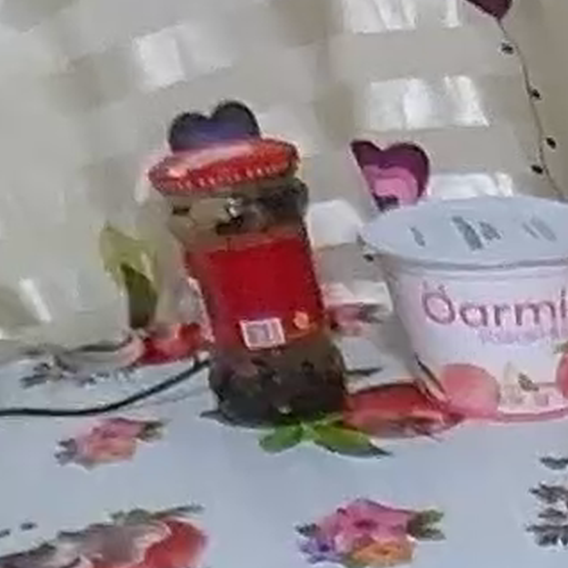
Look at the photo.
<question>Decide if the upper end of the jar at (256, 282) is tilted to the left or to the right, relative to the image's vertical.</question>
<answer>left</answer>
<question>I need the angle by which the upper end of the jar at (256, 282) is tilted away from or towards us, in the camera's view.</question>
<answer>towards by 19 degrees</answer>
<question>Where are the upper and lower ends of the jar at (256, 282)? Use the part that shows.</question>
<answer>(214, 145) and (294, 421)</answer>
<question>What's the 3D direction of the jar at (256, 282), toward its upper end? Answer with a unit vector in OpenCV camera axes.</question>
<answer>(-0.21, -0.92, -0.32)</answer>
